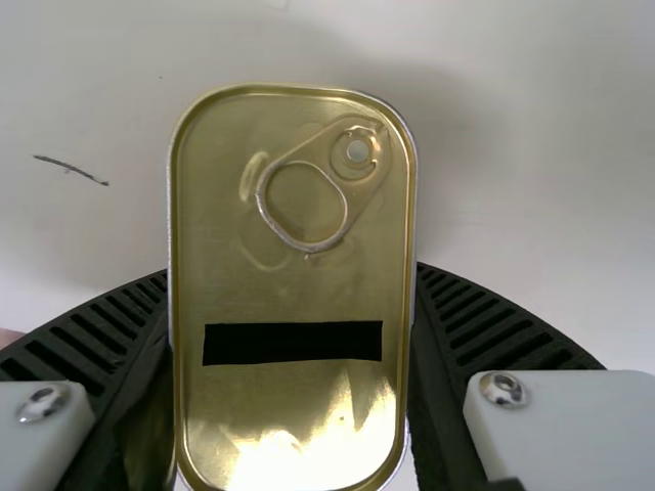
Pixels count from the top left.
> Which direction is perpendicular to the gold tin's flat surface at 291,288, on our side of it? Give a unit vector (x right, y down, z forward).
(0.12, 0.04, -0.99)
